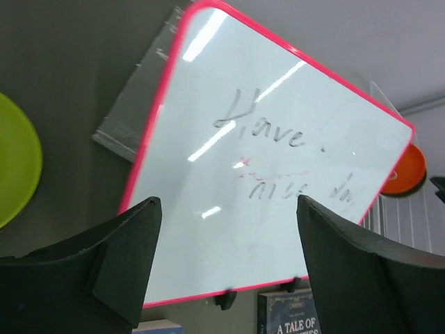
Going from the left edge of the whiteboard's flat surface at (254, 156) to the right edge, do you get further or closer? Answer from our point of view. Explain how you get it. Normal (right, down, forward): x=0.49, y=0.44, z=-0.75
Result: further
